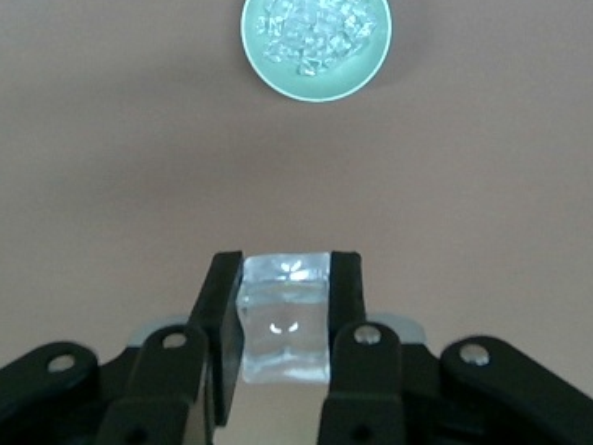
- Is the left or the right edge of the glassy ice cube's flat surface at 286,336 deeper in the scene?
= Left.
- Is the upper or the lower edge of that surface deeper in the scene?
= Lower.
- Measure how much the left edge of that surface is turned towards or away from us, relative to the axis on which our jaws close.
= 14° away.
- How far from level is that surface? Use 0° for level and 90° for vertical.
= 15°.
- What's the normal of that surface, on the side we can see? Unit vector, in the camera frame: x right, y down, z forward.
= [-0.27, 0.26, -0.93]
